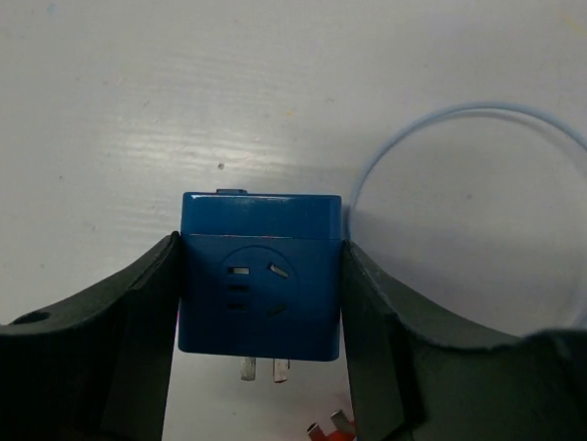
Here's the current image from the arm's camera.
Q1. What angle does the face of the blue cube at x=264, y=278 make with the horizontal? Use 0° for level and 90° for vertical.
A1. 2 deg.

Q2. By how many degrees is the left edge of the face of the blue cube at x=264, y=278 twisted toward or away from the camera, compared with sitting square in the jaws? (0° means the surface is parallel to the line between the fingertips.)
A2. 5 deg away.

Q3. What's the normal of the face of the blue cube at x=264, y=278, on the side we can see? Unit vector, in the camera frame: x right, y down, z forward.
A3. x=-0.07, y=-0.01, z=-1.00

